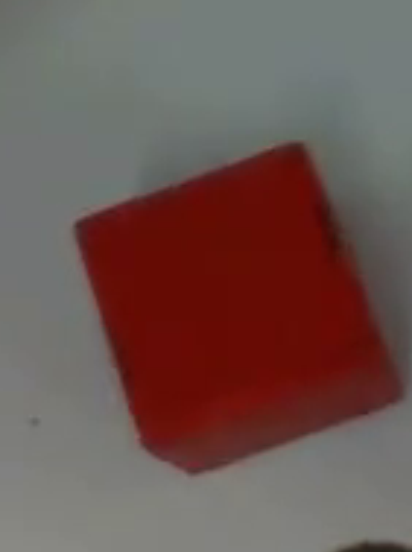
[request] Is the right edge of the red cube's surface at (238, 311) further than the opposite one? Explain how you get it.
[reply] Normal (right, down, forward): (-0.20, -0.26, -0.94)
Result: nope
